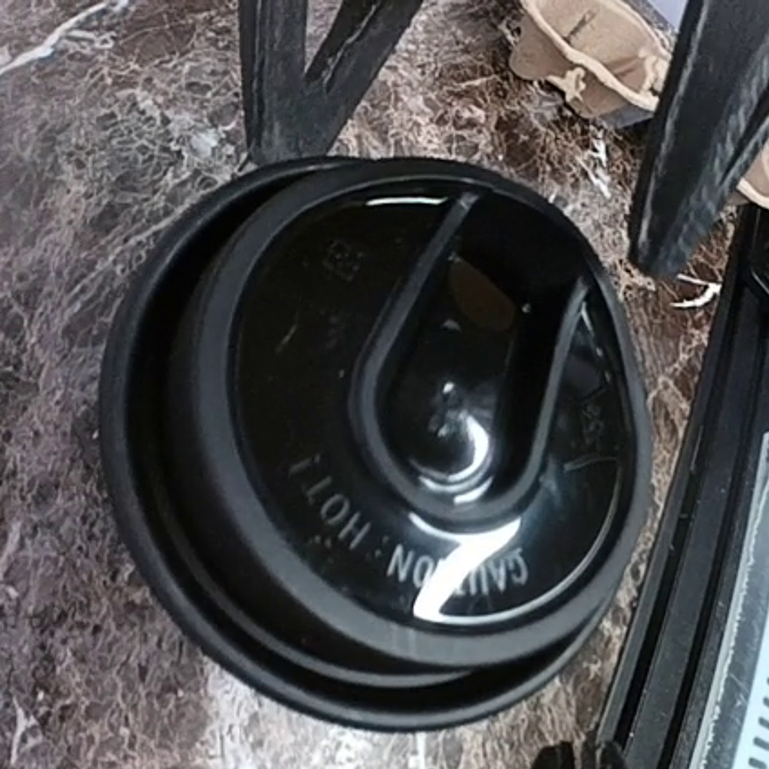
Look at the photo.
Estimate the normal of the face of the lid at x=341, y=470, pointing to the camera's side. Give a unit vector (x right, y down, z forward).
[0.43, -0.34, -0.84]
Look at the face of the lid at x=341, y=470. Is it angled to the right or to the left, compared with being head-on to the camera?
right
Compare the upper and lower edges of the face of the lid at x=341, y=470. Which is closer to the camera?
lower
